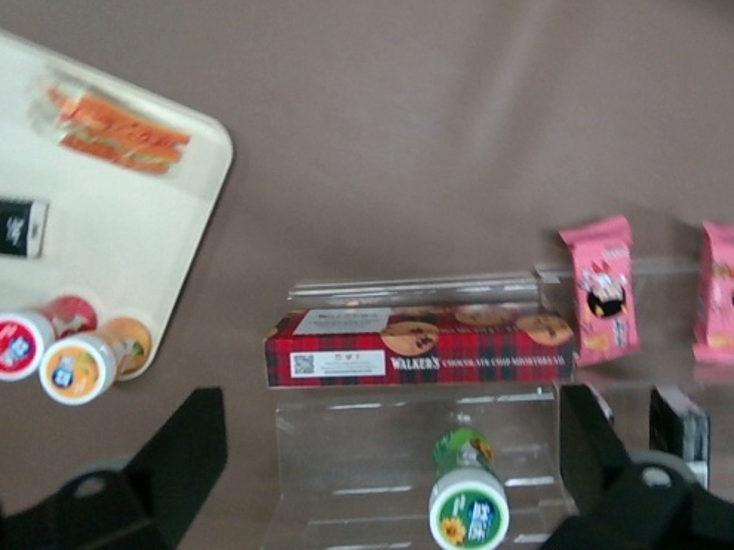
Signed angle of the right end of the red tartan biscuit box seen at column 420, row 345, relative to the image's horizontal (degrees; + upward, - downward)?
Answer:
1
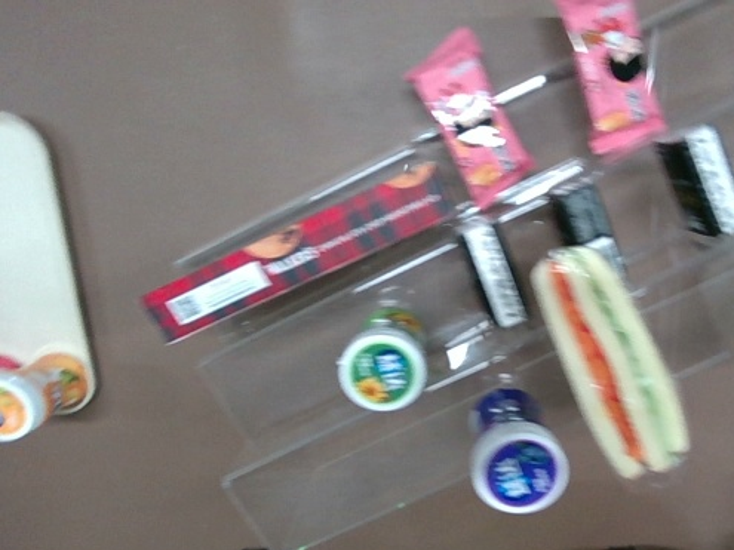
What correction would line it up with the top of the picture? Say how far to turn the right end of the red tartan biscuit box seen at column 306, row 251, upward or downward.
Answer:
Turn it down by 25 degrees
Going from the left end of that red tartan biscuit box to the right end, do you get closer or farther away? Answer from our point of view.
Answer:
Closer
